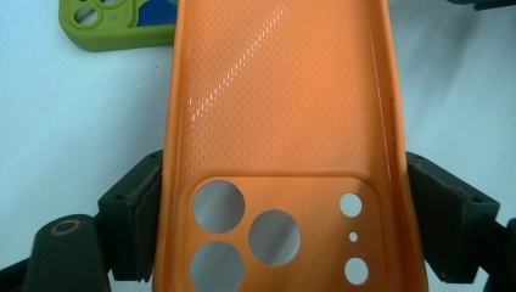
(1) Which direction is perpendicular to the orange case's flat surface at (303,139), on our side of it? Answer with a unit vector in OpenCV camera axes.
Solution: [0.02, -0.21, -0.98]
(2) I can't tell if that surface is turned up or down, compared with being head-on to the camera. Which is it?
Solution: up
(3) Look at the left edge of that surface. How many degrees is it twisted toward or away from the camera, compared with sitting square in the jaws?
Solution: 1° toward
